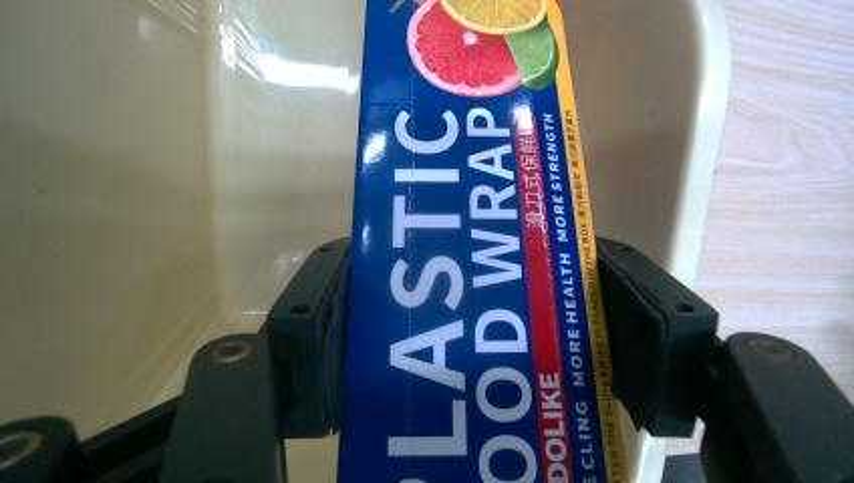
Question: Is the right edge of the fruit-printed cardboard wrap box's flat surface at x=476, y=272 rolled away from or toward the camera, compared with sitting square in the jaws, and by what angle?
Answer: Away by 3 degrees

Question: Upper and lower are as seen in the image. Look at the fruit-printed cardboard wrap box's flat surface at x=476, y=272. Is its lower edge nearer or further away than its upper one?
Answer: Nearer

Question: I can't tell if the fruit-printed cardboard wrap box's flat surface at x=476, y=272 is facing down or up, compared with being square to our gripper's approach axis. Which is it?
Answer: Up

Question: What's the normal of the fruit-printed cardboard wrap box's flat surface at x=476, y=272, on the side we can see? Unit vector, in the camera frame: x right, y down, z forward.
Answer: [0.06, -0.29, -0.96]

